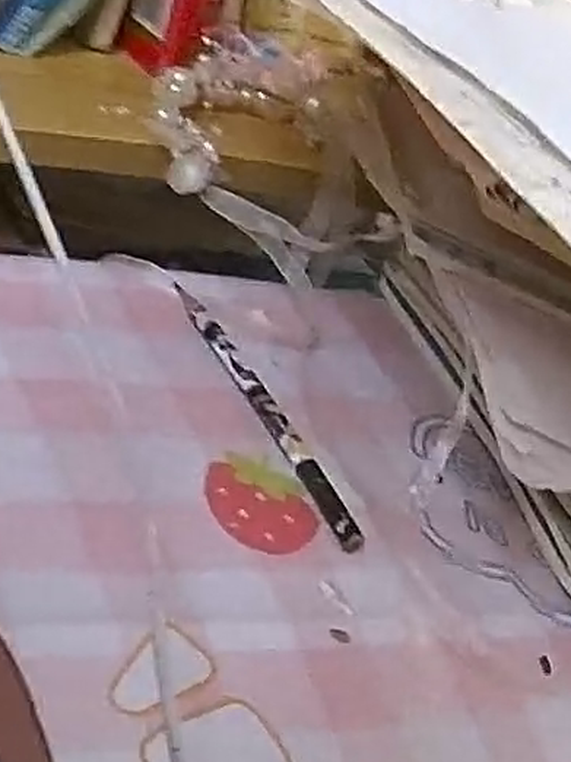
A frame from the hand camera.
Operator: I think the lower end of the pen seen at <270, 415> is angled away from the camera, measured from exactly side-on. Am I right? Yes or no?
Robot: no
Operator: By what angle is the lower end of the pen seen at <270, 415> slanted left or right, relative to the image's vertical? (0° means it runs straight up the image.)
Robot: 35 degrees right
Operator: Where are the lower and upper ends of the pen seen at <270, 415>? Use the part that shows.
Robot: <358, 551> and <174, 284>
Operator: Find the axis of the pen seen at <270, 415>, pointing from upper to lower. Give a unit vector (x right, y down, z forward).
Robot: [0.49, 0.62, -0.62]
